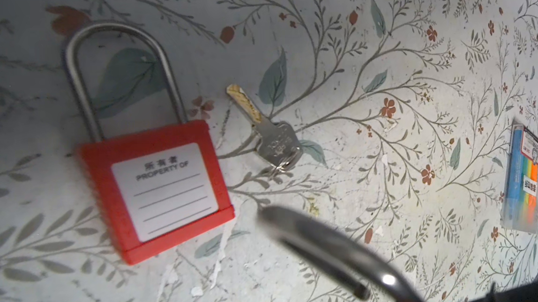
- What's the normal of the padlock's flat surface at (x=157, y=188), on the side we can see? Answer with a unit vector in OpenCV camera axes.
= [0.40, 0.05, -0.91]
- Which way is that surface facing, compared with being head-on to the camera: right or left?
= right
